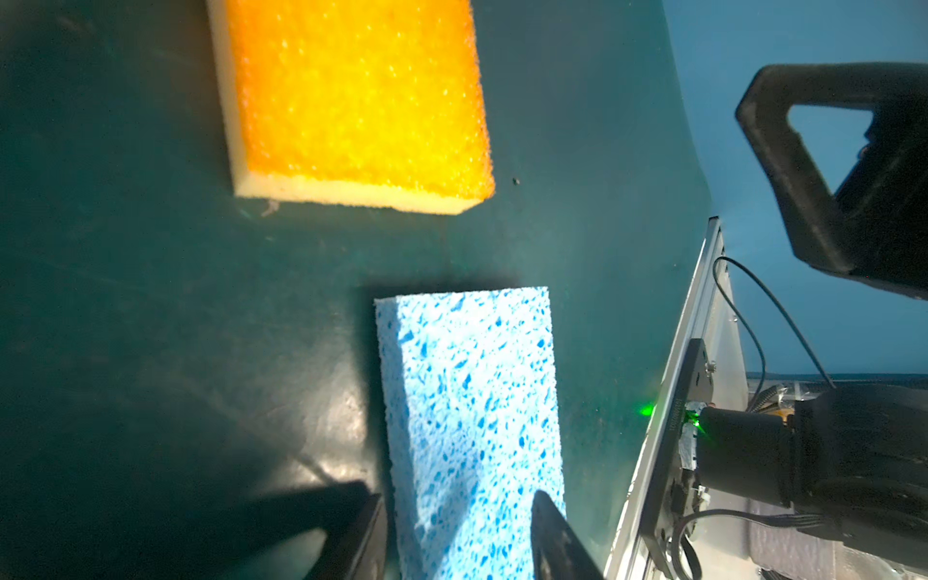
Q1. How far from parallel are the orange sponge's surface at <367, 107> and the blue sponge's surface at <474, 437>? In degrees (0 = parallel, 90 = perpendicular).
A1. 1 degree

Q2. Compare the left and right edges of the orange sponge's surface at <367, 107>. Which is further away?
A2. right

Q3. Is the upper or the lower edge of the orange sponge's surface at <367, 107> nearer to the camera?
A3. lower

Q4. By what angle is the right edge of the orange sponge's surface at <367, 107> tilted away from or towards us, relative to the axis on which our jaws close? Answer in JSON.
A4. {"direction": "away", "degrees": 40}

